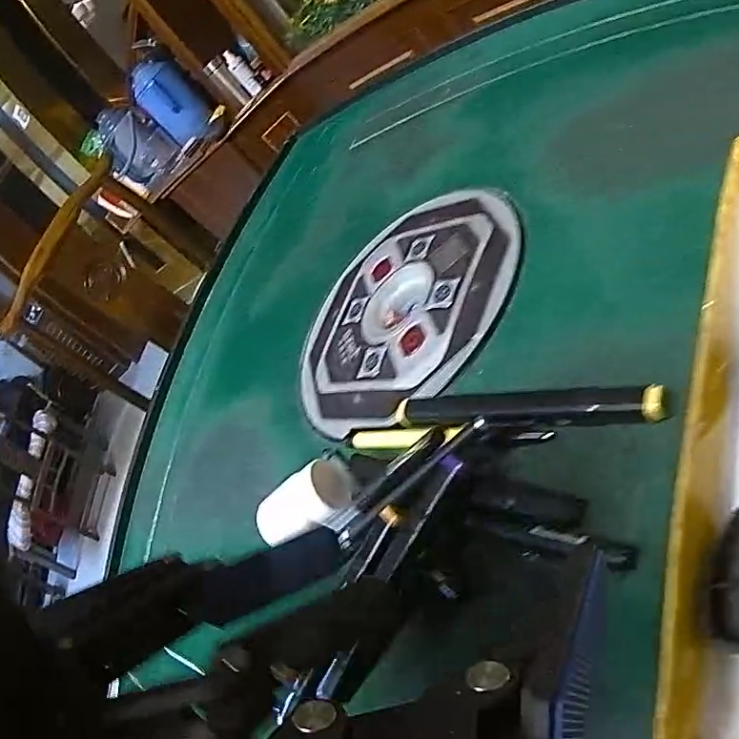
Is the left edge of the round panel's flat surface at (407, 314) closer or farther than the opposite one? Farther.
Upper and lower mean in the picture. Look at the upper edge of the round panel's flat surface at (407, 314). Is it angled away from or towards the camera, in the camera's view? Away from the camera.
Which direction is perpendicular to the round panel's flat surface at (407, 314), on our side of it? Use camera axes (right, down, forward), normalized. x=-0.69, y=-0.48, z=-0.54
